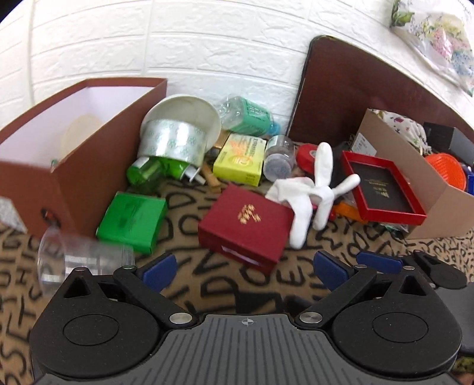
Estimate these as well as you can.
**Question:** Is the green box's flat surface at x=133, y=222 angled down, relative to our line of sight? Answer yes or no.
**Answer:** No.

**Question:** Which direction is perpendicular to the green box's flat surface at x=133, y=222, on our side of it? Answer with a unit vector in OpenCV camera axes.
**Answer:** x=0.19, y=-0.71, z=-0.67

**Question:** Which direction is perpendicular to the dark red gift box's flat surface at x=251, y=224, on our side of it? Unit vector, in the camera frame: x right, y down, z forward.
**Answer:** x=0.12, y=-0.66, z=-0.74

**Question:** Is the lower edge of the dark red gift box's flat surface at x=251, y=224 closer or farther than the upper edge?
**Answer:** Closer.

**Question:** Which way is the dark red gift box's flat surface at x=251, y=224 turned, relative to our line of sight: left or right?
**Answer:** Right.

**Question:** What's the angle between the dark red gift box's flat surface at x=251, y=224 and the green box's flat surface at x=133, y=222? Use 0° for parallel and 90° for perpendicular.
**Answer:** 7 degrees.

